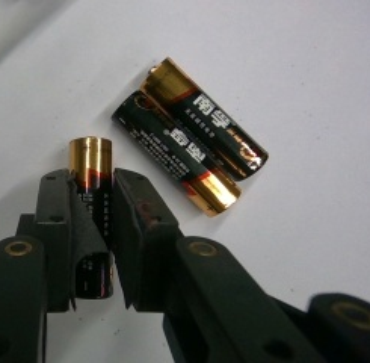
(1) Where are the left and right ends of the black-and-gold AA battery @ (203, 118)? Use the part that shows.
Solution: (152, 69) and (257, 170)
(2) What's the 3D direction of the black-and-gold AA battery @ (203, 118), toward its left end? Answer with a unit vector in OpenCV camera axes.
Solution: (-0.67, -0.72, -0.16)
